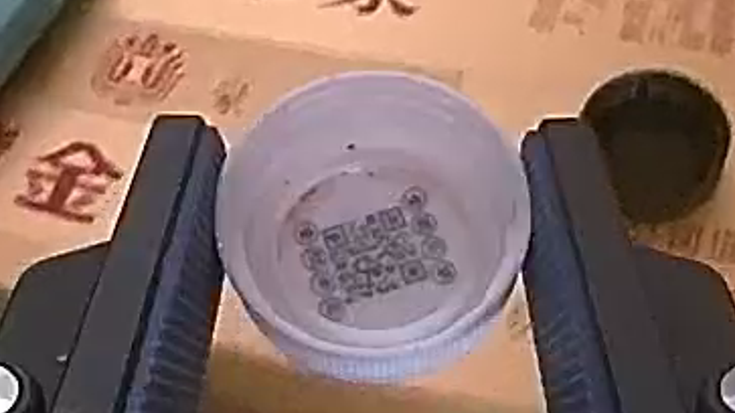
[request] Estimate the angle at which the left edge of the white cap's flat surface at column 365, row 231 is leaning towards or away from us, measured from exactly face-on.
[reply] 8 degrees away
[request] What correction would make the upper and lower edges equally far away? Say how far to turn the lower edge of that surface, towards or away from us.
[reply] turn it 1 degree towards us
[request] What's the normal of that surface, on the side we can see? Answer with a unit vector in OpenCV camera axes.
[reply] x=-0.14, y=0.00, z=-0.99
